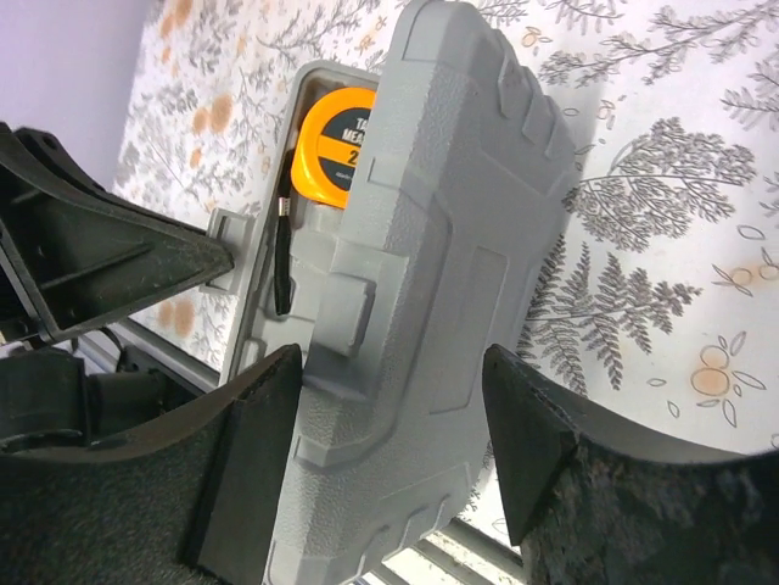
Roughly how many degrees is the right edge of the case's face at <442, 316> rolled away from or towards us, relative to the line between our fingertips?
53 degrees away
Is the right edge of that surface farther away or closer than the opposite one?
Farther away
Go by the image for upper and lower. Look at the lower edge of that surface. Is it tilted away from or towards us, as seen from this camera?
Away
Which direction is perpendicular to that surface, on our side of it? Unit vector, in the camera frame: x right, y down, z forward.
(0.79, 0.27, -0.55)
